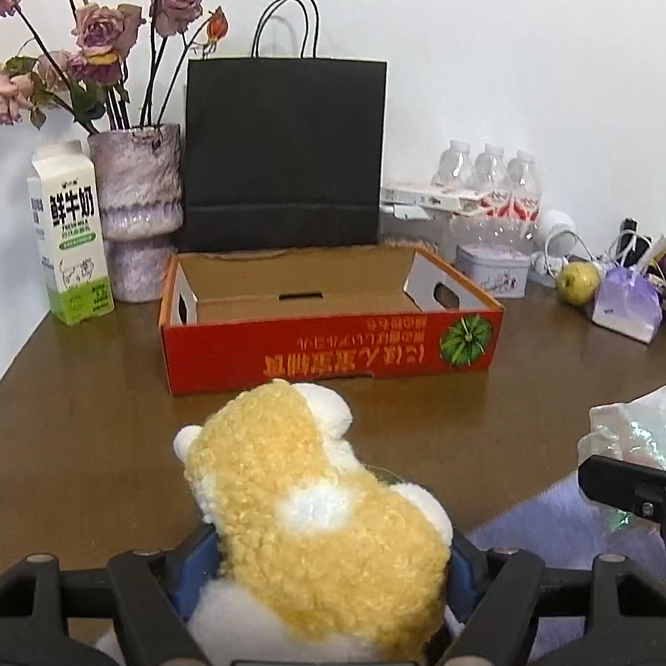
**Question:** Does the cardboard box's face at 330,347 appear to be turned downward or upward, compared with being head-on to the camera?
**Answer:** down

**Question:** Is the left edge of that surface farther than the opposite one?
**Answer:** no

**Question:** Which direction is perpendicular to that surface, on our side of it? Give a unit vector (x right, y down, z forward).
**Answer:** x=0.24, y=0.46, z=-0.85

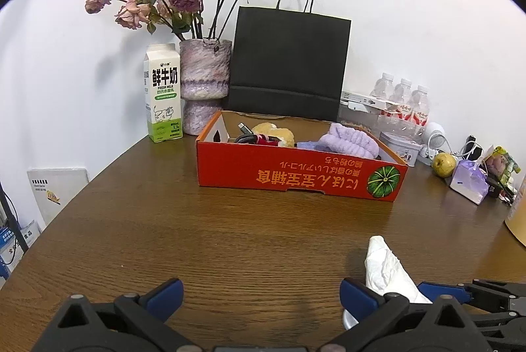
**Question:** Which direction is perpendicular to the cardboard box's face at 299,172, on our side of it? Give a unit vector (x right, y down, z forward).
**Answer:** x=0.02, y=0.48, z=-0.87

